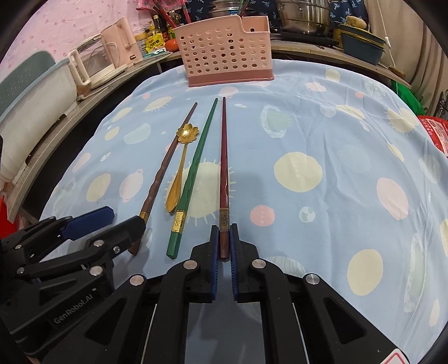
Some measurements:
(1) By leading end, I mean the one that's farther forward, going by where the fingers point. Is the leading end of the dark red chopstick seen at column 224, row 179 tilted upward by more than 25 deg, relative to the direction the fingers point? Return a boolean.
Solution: true
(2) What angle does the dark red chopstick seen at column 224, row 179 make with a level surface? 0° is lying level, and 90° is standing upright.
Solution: 1 deg
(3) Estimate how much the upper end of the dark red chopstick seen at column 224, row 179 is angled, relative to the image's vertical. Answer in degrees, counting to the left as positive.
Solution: 0
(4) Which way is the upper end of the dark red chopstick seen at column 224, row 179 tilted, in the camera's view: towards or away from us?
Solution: away from us
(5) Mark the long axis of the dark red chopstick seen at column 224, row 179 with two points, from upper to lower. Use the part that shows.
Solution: column 224, row 97 and column 224, row 261
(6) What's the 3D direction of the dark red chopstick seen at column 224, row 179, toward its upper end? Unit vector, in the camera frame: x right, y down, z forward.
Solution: [0.00, -0.78, 0.62]
